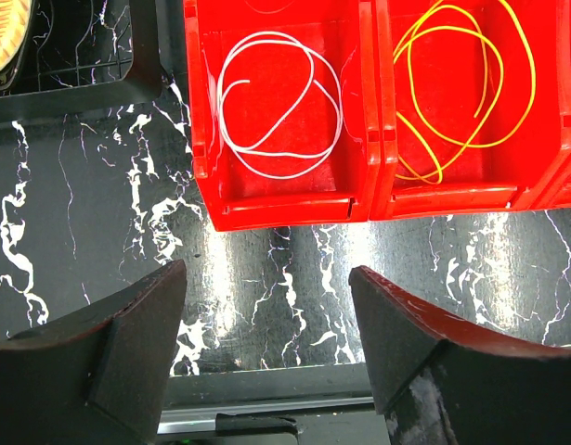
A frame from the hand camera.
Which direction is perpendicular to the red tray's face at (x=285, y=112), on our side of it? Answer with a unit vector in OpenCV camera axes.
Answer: x=-0.01, y=0.03, z=-1.00
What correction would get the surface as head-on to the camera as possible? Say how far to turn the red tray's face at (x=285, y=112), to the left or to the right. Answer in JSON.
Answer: {"turn": "right", "degrees": 1}
